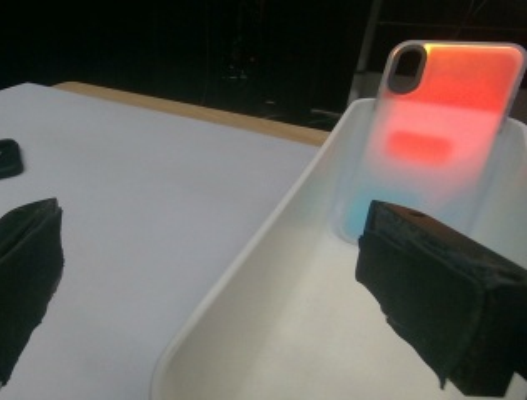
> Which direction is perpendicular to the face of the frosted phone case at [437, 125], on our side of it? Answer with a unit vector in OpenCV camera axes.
x=-0.24, y=0.27, z=-0.93
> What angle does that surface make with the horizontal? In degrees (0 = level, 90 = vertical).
75 deg.
